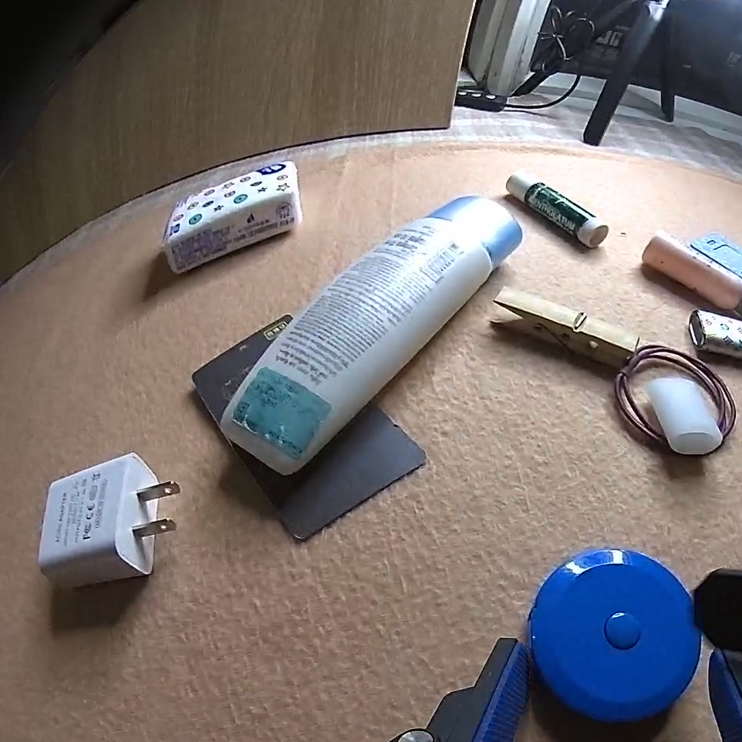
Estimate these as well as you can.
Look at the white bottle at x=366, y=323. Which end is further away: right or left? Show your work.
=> Ends: right x=507, y=212; left x=245, y=456
Axis, left to right (right, down, forward): (0.64, -0.66, 0.39)
Result: Right.
